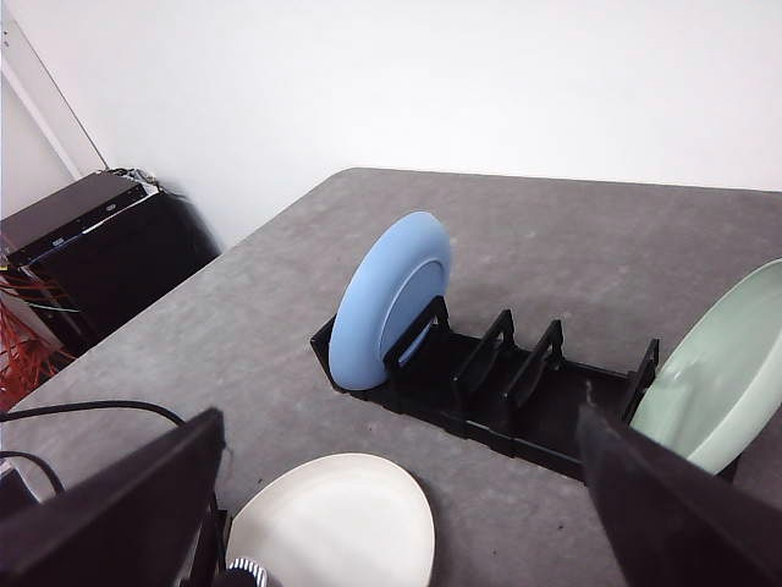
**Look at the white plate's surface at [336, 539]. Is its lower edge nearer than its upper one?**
yes

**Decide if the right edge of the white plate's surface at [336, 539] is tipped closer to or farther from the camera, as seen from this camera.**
closer to the camera

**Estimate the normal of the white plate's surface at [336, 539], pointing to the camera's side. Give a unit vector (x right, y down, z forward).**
[-0.31, -0.77, -0.55]

